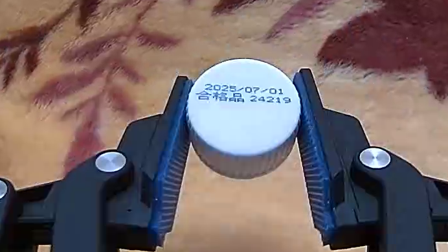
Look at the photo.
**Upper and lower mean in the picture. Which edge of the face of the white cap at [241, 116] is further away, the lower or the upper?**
The upper edge

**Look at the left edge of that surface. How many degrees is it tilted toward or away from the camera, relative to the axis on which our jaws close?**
Away from the camera by 3 deg

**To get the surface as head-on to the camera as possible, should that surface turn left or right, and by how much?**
Turn it right by 3 deg

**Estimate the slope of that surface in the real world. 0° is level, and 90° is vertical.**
4 deg

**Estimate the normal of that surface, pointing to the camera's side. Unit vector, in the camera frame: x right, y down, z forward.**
[-0.08, -0.43, -0.90]

